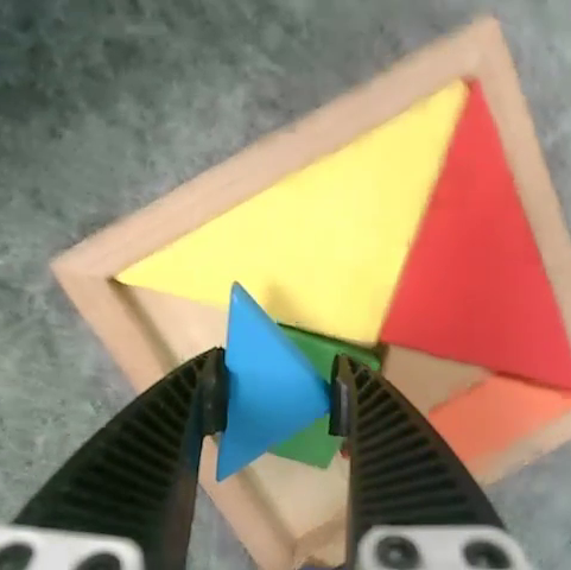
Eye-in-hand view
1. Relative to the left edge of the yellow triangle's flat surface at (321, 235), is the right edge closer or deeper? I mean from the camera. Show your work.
Normal (right, down, forward): (0.18, 0.28, -0.94)
Result: deeper
